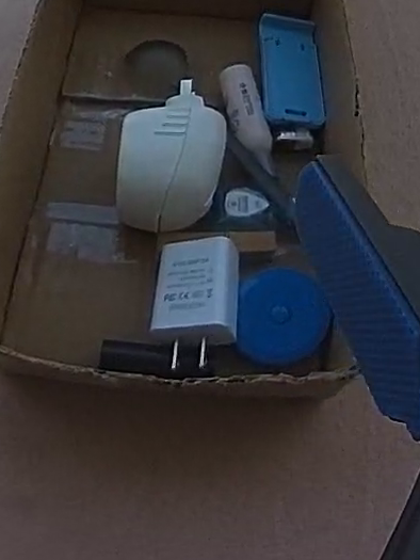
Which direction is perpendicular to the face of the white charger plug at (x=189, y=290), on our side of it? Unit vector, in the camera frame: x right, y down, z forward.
(-0.33, -0.47, -0.82)
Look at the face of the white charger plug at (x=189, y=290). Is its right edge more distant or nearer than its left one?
nearer
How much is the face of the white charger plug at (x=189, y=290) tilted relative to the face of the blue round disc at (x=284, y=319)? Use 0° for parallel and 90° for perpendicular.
24°
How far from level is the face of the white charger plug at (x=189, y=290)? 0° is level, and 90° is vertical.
26°
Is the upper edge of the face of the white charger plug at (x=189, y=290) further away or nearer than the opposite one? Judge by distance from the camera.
further away
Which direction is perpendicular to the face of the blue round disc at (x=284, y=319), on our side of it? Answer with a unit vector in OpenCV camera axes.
(0.06, -0.36, -0.93)
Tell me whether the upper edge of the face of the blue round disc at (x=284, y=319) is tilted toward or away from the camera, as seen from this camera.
away from the camera
